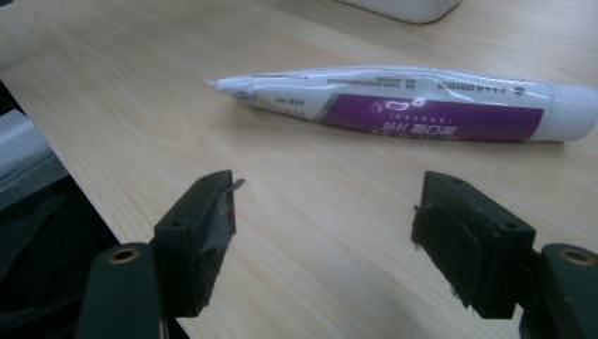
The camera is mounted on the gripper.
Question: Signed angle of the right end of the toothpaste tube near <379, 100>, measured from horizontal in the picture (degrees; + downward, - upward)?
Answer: 5

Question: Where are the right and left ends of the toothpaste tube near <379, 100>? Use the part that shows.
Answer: <596, 118> and <213, 87>

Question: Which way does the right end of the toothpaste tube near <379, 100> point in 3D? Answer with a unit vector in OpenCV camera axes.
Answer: x=0.97, y=0.13, z=-0.20

